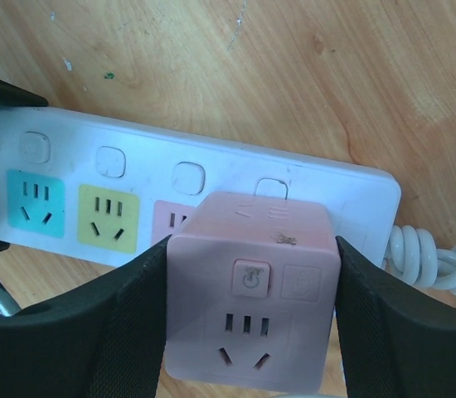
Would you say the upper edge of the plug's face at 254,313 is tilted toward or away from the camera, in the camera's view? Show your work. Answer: Normal (right, down, forward): x=-0.16, y=0.16, z=-0.97
Result: toward
